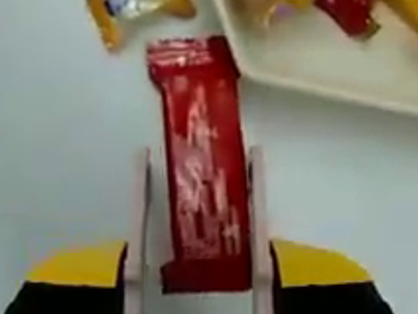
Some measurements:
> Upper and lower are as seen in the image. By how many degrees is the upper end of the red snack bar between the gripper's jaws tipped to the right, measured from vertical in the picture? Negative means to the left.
-3
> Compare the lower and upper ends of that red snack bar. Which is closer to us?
lower
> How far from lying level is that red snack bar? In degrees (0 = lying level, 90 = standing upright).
4°
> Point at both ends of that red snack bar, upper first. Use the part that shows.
(199, 37) and (215, 293)
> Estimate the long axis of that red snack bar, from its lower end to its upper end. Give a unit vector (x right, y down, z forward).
(-0.06, -0.97, 0.25)
